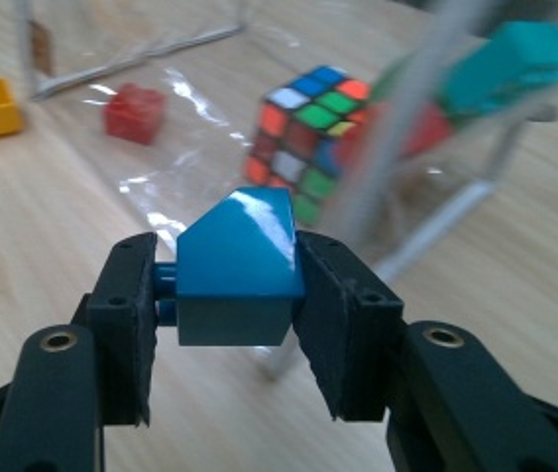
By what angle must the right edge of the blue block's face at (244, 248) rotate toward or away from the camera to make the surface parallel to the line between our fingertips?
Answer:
Turn it 1 deg toward the camera.
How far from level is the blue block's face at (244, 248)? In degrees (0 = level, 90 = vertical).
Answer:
12 deg.
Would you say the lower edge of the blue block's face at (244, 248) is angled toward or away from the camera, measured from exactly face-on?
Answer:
Toward the camera.
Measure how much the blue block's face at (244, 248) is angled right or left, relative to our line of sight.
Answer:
9 deg right.
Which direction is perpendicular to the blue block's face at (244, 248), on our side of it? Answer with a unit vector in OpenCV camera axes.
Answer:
[0.21, -0.47, -0.86]
